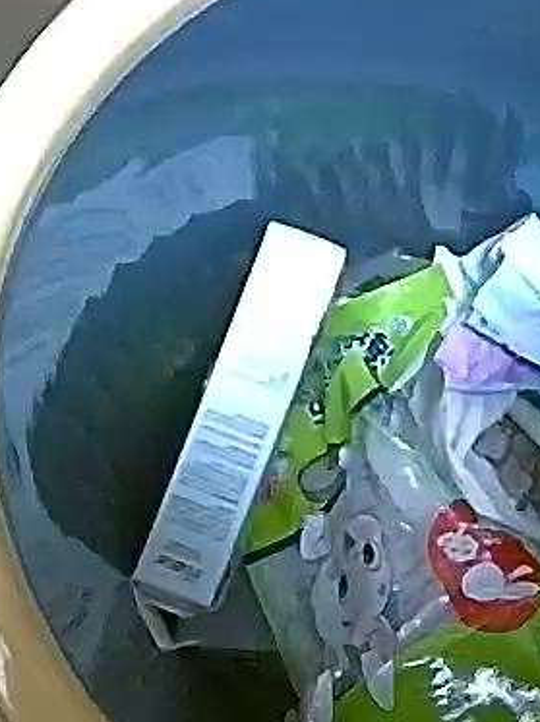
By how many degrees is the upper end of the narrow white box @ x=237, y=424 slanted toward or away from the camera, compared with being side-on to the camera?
Away from the camera by 6°

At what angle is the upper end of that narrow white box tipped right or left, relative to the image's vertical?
Right by 21°

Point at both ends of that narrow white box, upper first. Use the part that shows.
x=309, y=232 and x=164, y=616

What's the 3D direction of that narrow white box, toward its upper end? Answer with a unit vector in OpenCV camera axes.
(0.35, -0.93, 0.15)

